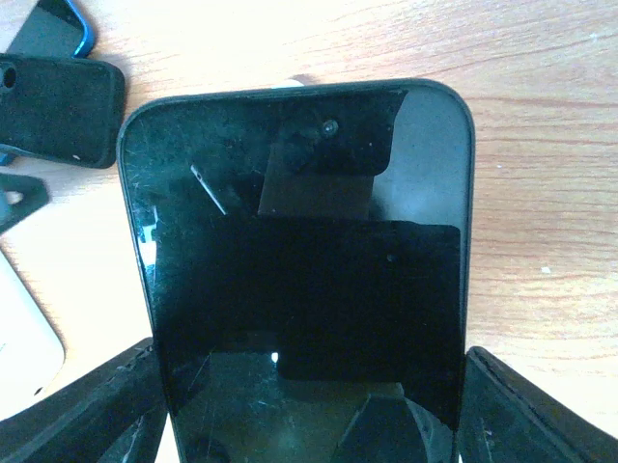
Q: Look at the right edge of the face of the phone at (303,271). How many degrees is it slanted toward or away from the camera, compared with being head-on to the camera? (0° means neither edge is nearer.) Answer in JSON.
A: {"direction": "toward", "degrees": 5}
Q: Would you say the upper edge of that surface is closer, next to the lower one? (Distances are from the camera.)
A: Yes.
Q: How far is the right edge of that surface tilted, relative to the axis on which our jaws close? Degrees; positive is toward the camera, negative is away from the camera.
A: 3
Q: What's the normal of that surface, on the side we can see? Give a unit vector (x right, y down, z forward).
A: (-0.07, 0.20, -0.98)
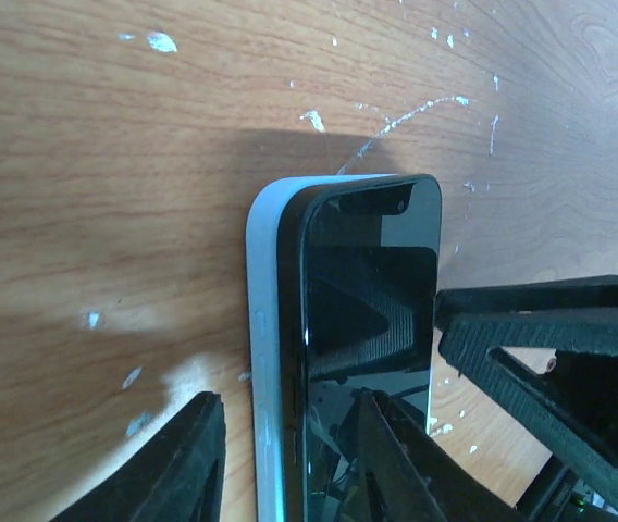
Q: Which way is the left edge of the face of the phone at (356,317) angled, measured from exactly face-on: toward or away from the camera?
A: Toward.
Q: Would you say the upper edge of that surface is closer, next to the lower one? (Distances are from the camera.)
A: Yes.
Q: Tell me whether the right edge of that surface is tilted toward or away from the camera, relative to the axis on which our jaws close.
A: Away.
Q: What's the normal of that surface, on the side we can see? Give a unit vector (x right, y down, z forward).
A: (0.74, 0.14, -0.66)
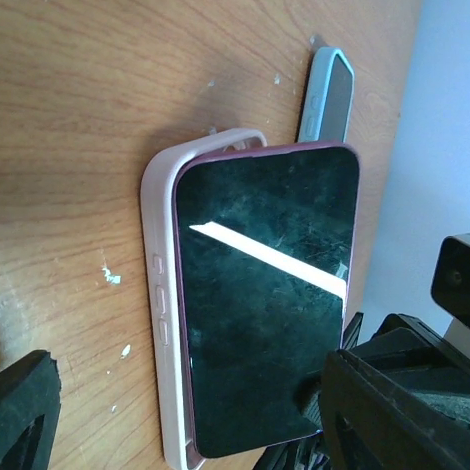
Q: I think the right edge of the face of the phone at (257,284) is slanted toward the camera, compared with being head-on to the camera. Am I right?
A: No.
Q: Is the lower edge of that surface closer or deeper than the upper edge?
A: Deeper.
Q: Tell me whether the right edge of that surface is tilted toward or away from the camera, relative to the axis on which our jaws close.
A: Away.
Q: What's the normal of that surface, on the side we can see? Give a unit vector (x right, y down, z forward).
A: (0.37, 0.39, -0.84)
